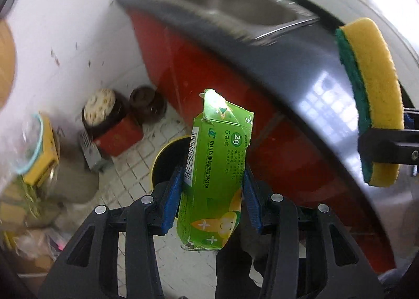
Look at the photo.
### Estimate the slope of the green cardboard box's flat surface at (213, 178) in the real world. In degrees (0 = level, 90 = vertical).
25 degrees

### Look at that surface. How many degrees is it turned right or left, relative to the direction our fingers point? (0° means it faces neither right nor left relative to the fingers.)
17 degrees right

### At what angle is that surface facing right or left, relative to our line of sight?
18 degrees right

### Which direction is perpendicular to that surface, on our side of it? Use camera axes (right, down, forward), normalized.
[0.29, 0.03, -0.96]

